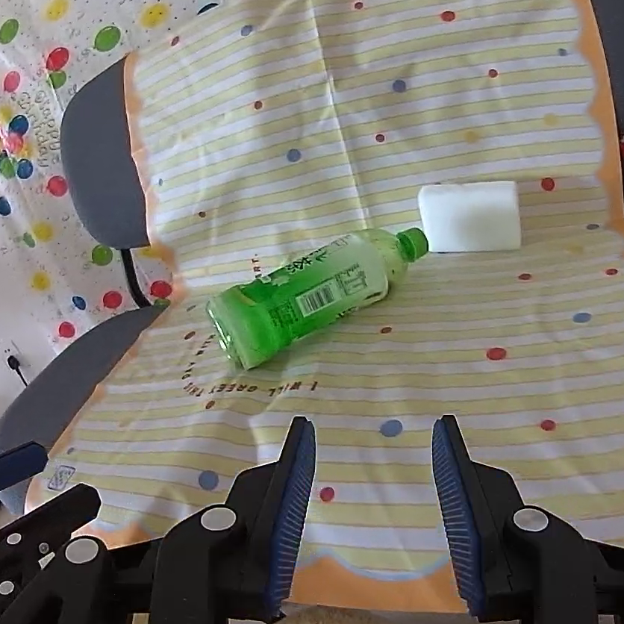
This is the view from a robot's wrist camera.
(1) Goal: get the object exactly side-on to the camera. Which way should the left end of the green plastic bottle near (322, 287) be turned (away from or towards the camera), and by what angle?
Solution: turn it away from the camera by 21 degrees
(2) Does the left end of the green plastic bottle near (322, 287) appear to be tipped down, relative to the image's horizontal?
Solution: yes
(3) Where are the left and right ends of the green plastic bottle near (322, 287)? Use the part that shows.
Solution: (220, 342) and (425, 235)
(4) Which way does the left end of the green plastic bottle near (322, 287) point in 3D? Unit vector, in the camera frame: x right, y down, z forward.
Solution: (-0.84, 0.45, -0.30)
